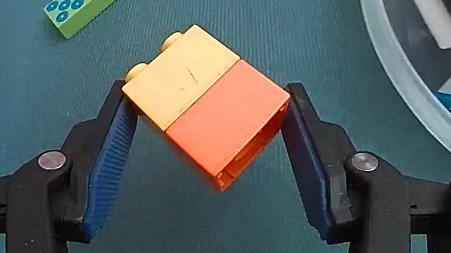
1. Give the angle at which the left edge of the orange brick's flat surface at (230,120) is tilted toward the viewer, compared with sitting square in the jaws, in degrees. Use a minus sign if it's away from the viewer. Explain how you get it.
Normal (right, down, forward): x=-0.09, y=-0.35, z=-0.93
Line between the fingertips: x=1.00, y=-0.01, z=0.05
Result: -8
